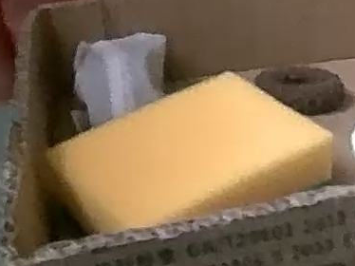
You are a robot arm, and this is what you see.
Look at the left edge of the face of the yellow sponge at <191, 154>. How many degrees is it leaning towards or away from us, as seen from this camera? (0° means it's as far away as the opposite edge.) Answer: 3° away from us
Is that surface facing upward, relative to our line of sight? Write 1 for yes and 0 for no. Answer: 1
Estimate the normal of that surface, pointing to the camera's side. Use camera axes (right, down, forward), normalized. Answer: (-0.04, -0.82, -0.57)
